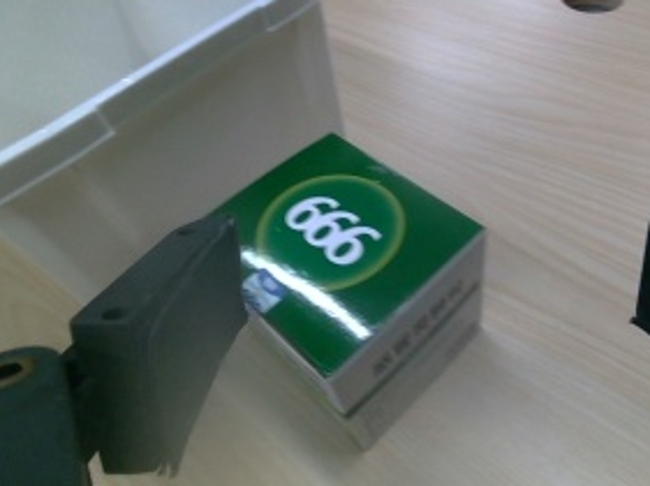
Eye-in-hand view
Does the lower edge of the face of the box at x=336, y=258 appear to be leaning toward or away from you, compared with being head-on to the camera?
Toward
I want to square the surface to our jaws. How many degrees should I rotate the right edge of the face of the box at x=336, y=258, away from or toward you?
Turn it away from me by 6 deg
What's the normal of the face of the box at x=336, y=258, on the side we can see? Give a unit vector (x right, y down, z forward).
[-0.20, -0.60, -0.77]
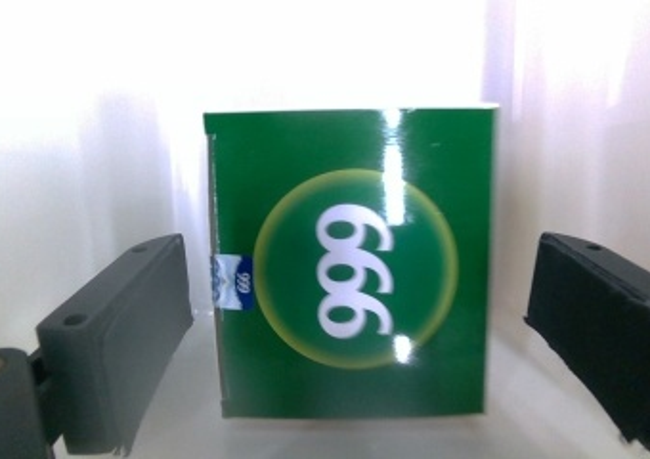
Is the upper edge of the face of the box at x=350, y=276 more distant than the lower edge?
No
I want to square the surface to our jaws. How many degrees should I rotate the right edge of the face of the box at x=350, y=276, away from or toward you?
Turn it away from me by 3 deg
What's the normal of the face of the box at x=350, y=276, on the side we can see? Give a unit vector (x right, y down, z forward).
[-0.04, 0.15, -0.99]
